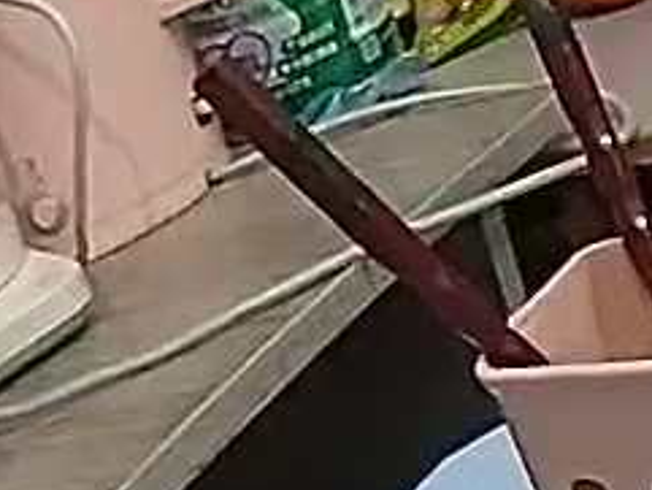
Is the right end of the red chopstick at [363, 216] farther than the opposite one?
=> Yep
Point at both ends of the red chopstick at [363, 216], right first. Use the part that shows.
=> [535, 373] and [195, 58]
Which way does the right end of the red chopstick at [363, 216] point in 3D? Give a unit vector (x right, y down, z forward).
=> x=0.74, y=0.64, z=0.20
